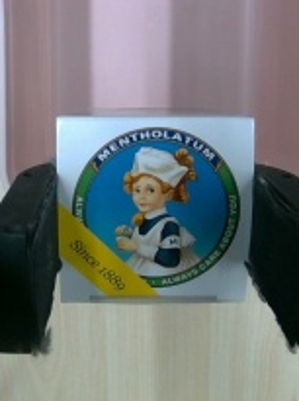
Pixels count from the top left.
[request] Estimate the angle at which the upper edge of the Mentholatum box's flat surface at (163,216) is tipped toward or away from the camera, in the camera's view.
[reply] Toward by 15°.
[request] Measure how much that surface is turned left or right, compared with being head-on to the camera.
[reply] Right by 6°.
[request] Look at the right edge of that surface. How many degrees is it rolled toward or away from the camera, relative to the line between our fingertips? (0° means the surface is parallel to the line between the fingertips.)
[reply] Toward by 1°.
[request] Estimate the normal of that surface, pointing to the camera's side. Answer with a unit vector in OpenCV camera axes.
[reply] (0.06, 0.23, -0.97)
